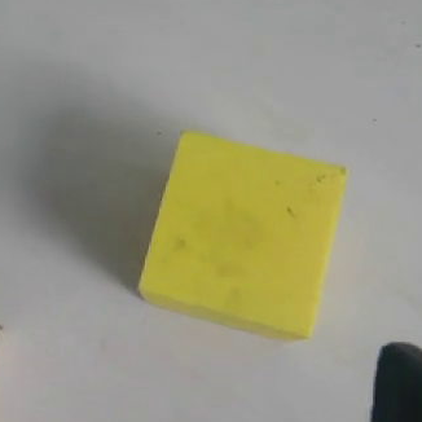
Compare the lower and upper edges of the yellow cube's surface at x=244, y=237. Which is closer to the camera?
lower
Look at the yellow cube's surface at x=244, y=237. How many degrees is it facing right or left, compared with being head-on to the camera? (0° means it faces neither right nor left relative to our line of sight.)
right by 4 degrees
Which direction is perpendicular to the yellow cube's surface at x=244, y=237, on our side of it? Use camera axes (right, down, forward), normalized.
x=0.02, y=-0.22, z=-0.97
